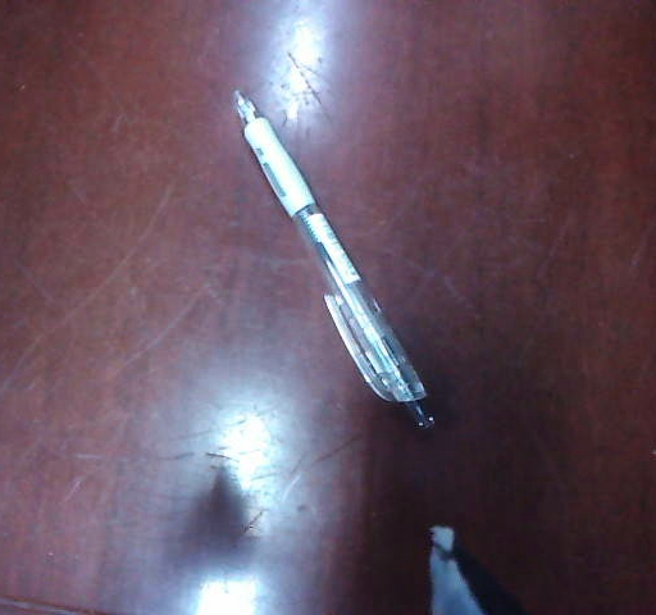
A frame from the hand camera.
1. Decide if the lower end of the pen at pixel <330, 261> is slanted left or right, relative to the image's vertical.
right
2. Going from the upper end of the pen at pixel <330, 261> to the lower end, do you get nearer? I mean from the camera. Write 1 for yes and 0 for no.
1
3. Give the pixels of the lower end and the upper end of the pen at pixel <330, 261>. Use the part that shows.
<421, 431> and <238, 90>
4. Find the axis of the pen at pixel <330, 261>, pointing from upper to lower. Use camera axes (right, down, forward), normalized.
(0.46, 0.87, -0.17)
